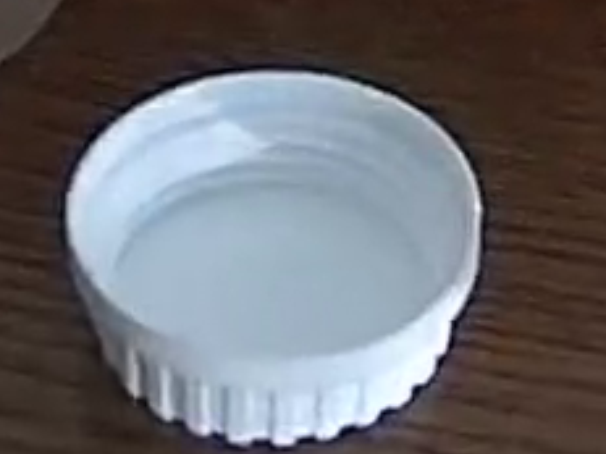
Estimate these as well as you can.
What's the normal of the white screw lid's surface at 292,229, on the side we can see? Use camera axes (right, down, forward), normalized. [0.00, -0.64, -0.77]
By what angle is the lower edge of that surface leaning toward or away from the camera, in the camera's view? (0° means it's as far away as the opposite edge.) Toward by 40 deg
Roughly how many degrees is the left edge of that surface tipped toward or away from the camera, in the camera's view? 0 deg
